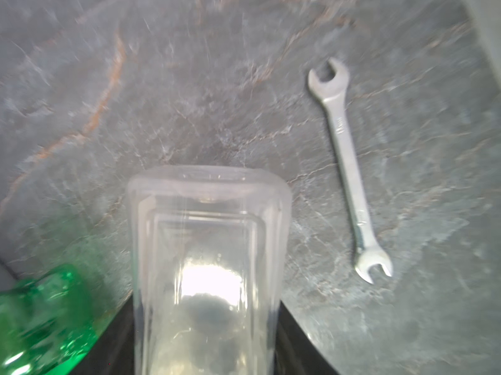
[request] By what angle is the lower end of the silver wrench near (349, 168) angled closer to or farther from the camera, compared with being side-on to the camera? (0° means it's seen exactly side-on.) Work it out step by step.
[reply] Ends: lower (376, 284); upper (323, 61)
Axis, upper to lower (right, down, forward): (0.22, 0.98, 0.04)
Result: farther by 3 degrees
